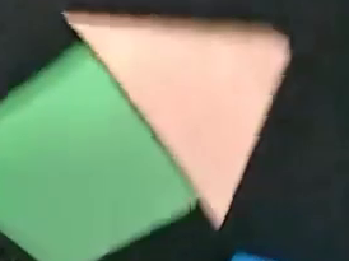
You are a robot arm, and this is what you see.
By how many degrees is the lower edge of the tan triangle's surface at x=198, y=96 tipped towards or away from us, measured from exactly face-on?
Away by 24°.
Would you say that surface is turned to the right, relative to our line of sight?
Yes.
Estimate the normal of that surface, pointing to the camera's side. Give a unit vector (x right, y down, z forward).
(0.29, 0.43, -0.85)
